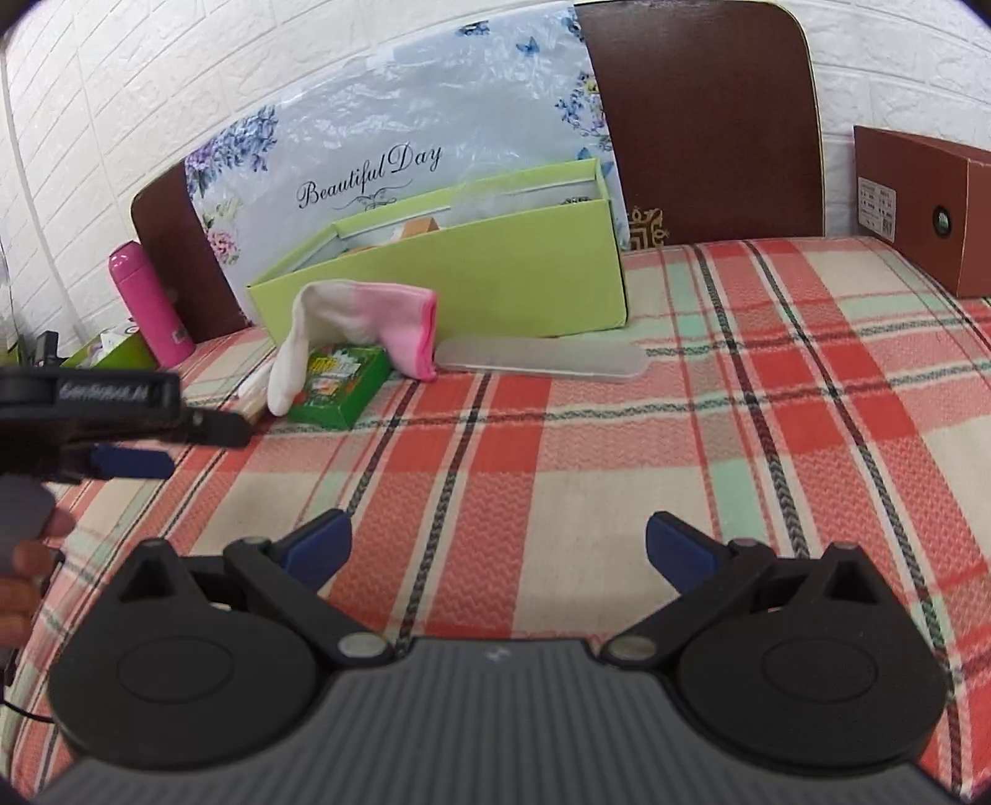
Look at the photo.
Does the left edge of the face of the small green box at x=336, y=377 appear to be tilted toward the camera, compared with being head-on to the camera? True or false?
false

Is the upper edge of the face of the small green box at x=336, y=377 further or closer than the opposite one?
further

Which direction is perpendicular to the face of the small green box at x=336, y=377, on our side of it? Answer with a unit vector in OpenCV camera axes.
x=-0.14, y=-0.68, z=-0.72

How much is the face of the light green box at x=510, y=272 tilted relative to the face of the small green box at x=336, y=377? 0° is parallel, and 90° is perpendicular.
82 degrees

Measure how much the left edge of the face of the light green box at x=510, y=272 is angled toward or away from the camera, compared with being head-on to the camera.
8 degrees away from the camera

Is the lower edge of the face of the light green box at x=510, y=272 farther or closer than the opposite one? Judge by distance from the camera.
farther

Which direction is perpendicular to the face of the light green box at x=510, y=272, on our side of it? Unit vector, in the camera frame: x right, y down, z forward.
x=-0.16, y=0.63, z=-0.76

